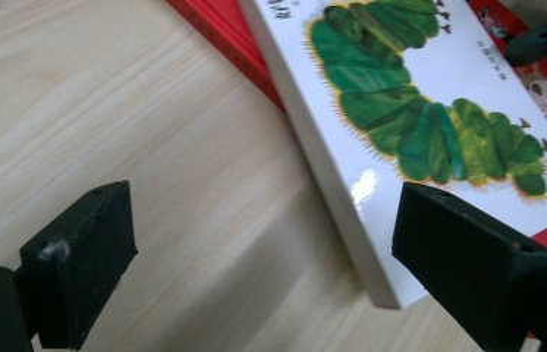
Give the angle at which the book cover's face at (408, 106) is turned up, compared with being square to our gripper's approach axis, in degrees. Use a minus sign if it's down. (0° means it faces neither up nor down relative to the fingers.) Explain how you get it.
Normal (right, down, forward): (0.31, -0.32, -0.90)
Fingers: (-0.11, -0.30, 0.95)
Result: 36
